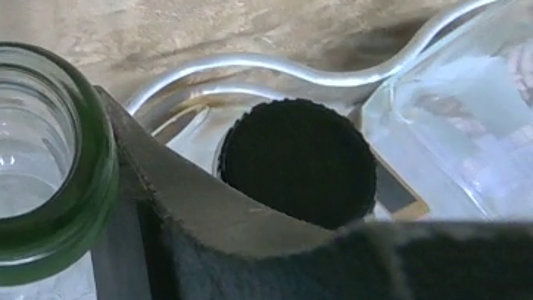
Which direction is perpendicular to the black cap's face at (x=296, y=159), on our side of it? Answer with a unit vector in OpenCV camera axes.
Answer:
x=0.15, y=-0.10, z=-0.98
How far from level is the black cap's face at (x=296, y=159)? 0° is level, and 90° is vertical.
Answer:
83 deg
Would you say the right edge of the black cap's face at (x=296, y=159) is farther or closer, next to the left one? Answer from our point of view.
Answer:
Farther
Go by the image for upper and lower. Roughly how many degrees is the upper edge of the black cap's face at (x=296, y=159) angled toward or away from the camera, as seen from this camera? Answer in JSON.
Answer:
{"direction": "away", "degrees": 5}
